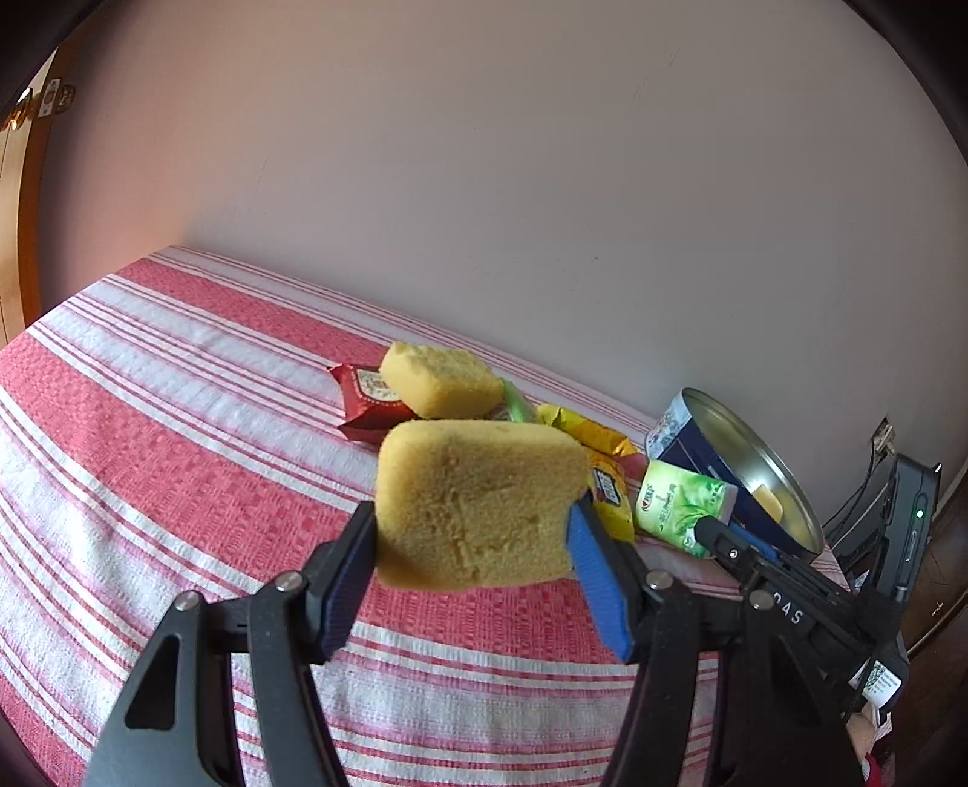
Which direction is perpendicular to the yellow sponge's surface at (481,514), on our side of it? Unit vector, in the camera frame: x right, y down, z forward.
(0.23, 0.14, -0.96)
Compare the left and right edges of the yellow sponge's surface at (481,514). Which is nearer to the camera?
left
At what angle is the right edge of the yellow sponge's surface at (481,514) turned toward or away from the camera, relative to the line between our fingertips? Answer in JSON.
{"direction": "away", "degrees": 11}
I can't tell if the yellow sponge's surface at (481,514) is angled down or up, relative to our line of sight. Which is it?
down
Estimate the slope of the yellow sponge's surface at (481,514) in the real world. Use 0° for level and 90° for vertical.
63°
